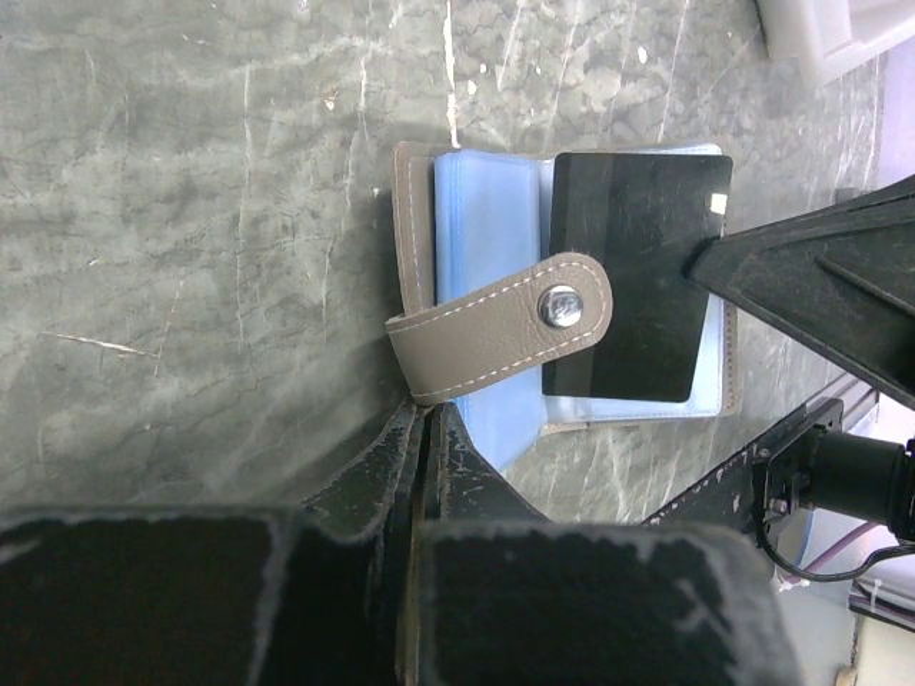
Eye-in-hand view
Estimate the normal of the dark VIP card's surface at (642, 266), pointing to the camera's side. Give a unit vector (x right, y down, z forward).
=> [-0.04, 0.26, -0.97]
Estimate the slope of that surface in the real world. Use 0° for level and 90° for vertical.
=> 46 degrees
